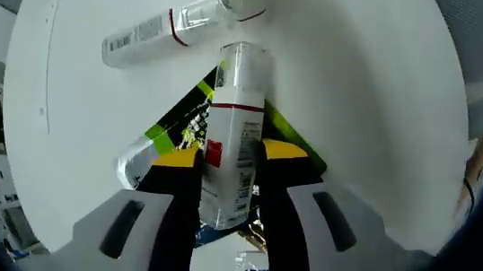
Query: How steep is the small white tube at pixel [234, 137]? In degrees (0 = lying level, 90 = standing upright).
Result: 6 degrees.
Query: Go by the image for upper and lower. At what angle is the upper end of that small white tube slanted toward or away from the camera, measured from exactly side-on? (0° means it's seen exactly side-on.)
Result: Toward by 4 degrees.
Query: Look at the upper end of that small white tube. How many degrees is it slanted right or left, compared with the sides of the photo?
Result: Right by 8 degrees.
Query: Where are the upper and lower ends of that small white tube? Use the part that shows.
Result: [245, 42] and [220, 229]
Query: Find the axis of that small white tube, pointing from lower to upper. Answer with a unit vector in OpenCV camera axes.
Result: x=0.12, y=-0.99, z=-0.04
